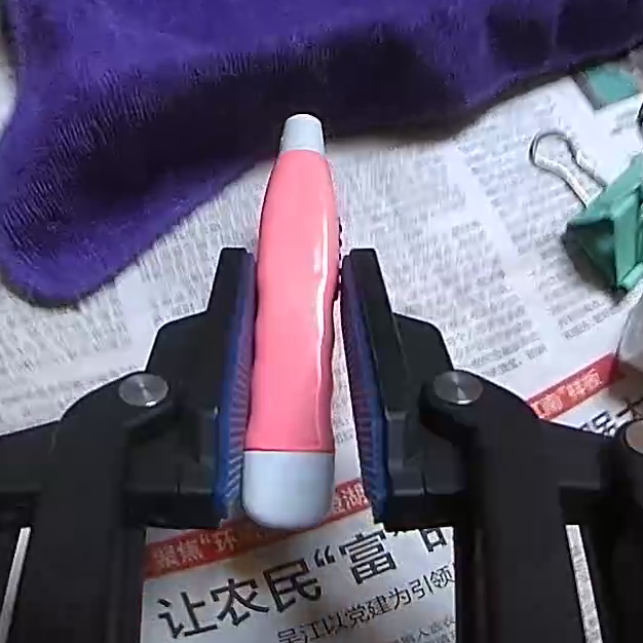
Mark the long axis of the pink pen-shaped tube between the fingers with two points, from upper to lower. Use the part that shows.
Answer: x=306, y=115 and x=282, y=528
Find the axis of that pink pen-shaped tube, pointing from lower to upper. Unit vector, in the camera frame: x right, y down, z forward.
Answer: [0.04, -0.96, 0.26]
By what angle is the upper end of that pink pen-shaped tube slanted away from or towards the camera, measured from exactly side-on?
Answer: 17 degrees away
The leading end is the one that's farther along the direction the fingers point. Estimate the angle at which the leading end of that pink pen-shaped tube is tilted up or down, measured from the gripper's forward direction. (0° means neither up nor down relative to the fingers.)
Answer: 40 degrees up
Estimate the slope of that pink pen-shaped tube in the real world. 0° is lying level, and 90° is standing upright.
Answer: 4 degrees
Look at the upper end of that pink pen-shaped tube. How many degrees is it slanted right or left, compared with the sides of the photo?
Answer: 3 degrees right
